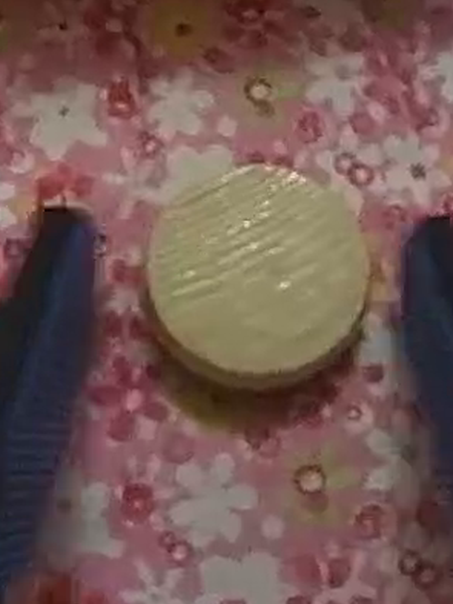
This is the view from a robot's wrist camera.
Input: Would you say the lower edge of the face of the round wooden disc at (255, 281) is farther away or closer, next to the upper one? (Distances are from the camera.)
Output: Closer.
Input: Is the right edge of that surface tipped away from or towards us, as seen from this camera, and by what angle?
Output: Away from us by 1°.
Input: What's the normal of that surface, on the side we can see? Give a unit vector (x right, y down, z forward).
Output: x=0.00, y=-0.25, z=-0.97
